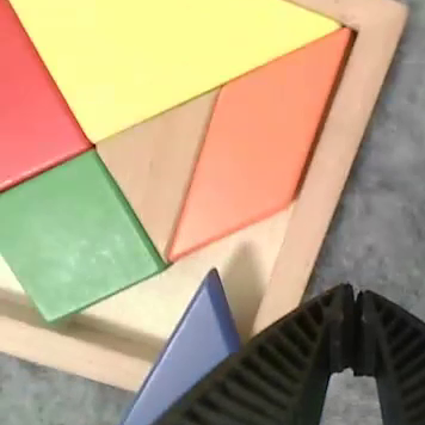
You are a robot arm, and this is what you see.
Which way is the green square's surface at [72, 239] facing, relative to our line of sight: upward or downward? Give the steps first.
Normal (right, down, forward): [-0.30, 0.18, -0.94]
Result: down

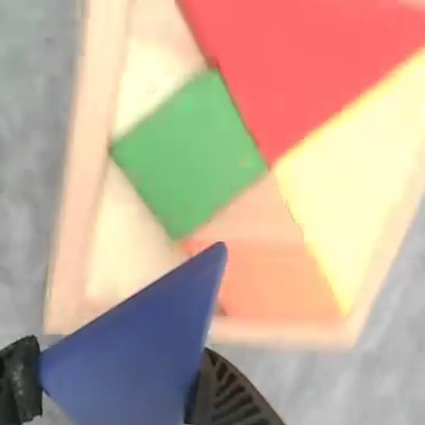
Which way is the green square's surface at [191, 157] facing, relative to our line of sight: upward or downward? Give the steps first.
Normal (right, down, forward): [0.37, 0.27, -0.89]
Result: down

